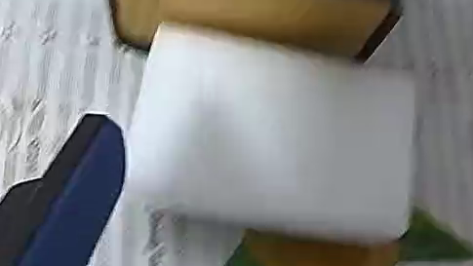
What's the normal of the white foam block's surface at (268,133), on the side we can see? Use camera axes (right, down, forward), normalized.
(0.06, -0.15, -0.99)
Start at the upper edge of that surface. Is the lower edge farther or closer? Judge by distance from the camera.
Closer
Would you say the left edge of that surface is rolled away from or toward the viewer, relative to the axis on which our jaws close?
Toward the viewer
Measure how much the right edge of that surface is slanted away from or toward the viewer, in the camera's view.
Away from the viewer by 6°
